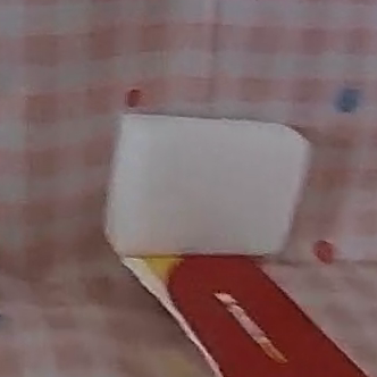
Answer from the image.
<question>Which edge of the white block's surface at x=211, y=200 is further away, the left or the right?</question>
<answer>the right edge</answer>
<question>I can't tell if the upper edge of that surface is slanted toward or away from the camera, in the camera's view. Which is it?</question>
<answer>toward the camera</answer>
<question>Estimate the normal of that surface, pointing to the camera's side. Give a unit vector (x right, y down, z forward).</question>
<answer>(0.37, 0.34, -0.86)</answer>
